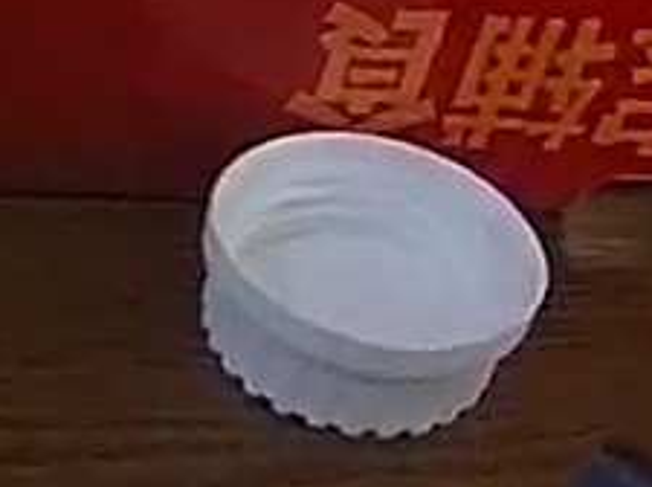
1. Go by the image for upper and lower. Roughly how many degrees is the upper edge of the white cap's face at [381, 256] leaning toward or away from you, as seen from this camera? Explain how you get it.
Normal (right, down, forward): [0.26, -0.71, -0.65]
Result: 48 degrees away.
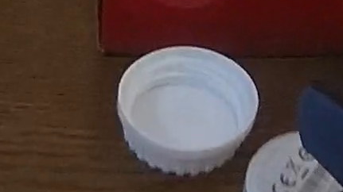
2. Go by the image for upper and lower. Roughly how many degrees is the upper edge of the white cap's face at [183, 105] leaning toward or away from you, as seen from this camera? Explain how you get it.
Normal (right, down, forward): [0.06, -0.63, -0.78]
Result: 38 degrees away.
